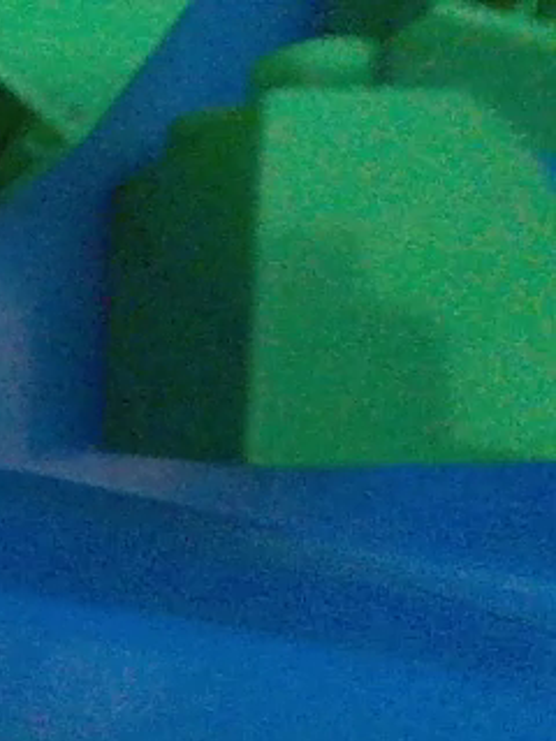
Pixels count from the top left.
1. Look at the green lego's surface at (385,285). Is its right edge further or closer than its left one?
Further
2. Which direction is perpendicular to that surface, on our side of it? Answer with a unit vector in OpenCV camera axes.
[0.45, -0.07, -0.89]
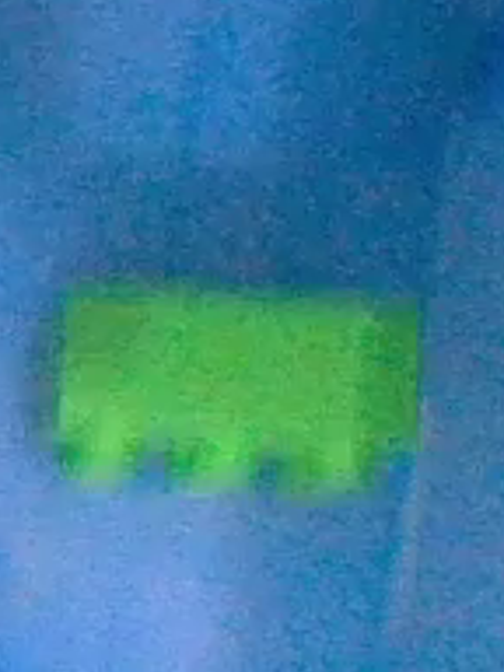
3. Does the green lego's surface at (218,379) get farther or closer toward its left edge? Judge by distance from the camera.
Closer
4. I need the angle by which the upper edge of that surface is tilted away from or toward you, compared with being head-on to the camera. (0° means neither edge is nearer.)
6° away from me
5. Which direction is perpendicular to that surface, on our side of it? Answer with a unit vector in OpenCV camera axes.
[0.22, -0.13, -0.97]
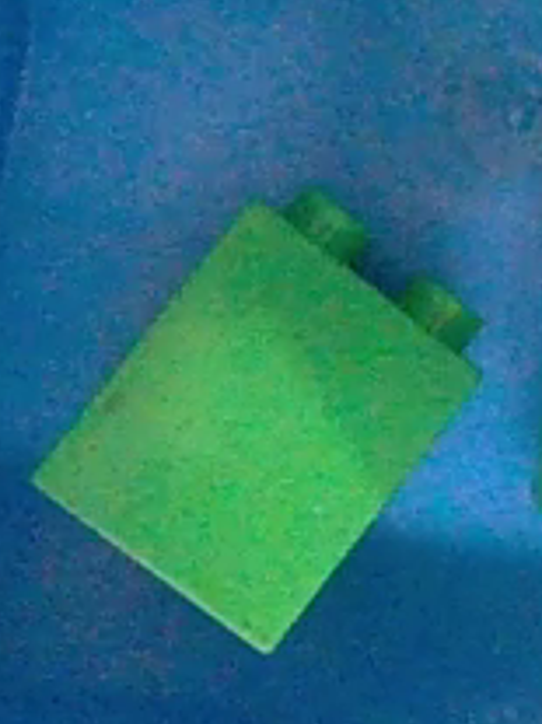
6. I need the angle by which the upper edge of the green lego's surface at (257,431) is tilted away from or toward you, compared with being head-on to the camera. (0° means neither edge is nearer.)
7° toward me
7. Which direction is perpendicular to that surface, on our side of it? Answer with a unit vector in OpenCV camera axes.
[-0.07, 0.08, -0.99]
